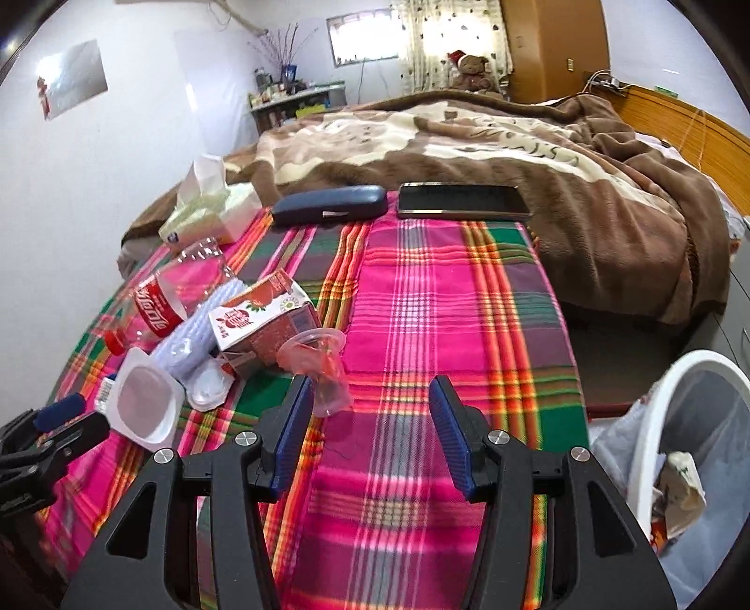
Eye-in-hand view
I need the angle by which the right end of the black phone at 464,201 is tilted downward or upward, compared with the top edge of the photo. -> down by 3°
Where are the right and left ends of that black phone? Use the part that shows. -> 531,207 and 396,200
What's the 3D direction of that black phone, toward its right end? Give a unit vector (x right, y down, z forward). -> x=0.97, y=0.05, z=-0.22
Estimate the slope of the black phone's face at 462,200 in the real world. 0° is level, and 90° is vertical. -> 5°
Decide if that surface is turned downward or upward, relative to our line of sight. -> up
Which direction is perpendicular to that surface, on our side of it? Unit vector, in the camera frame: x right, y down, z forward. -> x=-0.14, y=-0.63, z=-0.76
